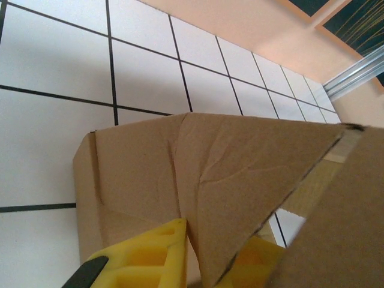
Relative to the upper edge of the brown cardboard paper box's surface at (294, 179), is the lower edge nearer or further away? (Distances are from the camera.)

Nearer.

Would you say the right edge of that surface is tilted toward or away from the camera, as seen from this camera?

Toward.

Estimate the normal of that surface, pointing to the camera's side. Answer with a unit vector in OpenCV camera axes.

x=-0.73, y=-0.40, z=-0.56

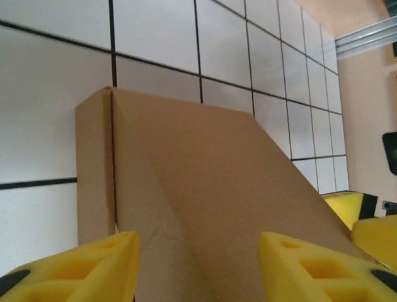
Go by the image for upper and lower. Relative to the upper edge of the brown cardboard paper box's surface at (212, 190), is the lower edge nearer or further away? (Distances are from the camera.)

Nearer.

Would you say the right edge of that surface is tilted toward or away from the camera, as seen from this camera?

Away.

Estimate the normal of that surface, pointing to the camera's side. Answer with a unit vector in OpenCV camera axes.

x=0.50, y=-0.67, z=-0.55

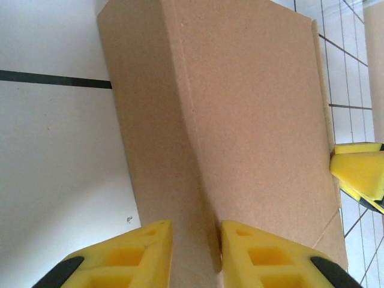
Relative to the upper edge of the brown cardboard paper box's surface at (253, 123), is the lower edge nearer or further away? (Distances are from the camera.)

Nearer.

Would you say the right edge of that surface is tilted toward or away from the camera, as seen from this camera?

Away.

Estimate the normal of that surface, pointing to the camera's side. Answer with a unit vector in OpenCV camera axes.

x=0.68, y=-0.09, z=-0.72

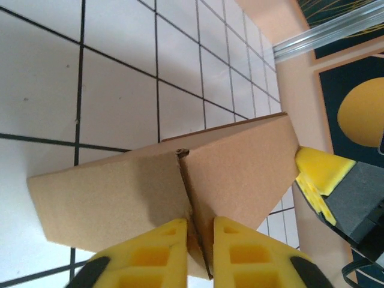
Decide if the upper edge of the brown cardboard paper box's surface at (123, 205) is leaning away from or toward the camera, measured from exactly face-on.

Toward.

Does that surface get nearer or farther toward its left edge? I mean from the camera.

Farther.

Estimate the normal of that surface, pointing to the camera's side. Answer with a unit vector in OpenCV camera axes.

x=-0.57, y=0.20, z=-0.80

